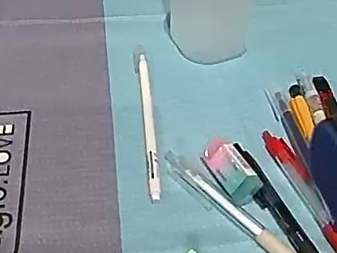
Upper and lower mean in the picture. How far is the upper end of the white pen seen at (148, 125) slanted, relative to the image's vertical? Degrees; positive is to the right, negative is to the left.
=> -6
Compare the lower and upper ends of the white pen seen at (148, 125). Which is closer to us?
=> Lower.
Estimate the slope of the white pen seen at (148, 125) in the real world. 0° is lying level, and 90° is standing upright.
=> 2°.
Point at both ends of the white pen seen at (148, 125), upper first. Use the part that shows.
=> (141, 48) and (156, 202)
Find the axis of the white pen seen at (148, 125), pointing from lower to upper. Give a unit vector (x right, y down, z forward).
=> x=-0.11, y=-0.76, z=0.64
